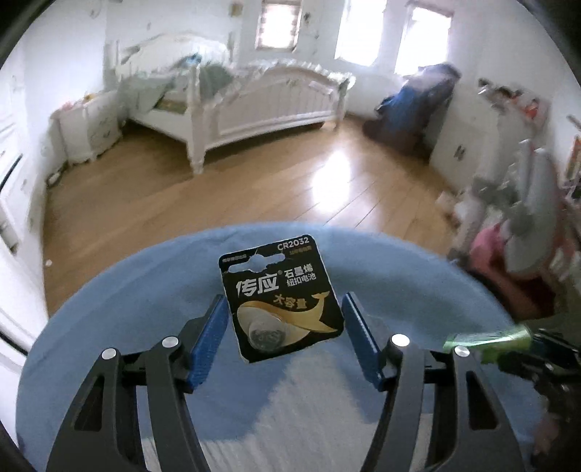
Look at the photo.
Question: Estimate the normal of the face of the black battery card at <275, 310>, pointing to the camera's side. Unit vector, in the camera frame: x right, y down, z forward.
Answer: (0.01, -0.49, -0.87)

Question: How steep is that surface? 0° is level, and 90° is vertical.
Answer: 15 degrees

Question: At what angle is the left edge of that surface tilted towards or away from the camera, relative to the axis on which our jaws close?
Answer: 1 degree away

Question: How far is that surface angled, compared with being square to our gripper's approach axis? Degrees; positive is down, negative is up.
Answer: -43

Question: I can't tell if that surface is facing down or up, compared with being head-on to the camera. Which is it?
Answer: up

